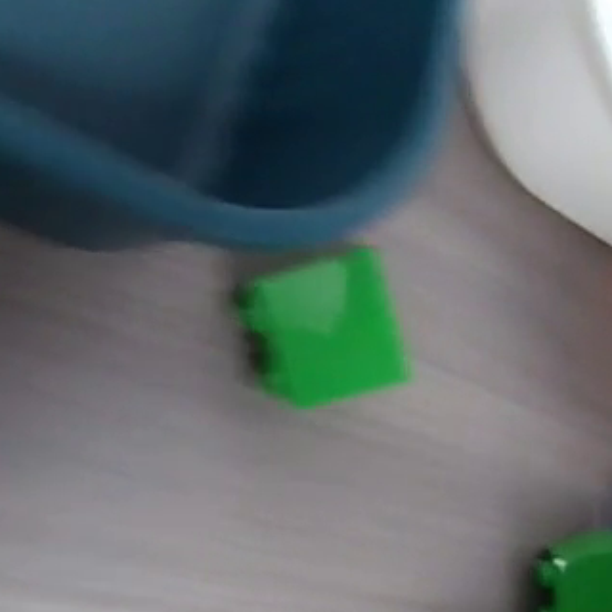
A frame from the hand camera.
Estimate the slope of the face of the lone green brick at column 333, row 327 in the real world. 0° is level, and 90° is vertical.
32 degrees

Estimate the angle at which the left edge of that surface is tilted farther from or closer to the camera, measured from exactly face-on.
10 degrees closer to the camera

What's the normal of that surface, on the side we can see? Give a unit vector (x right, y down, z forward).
[0.15, -0.05, -0.99]

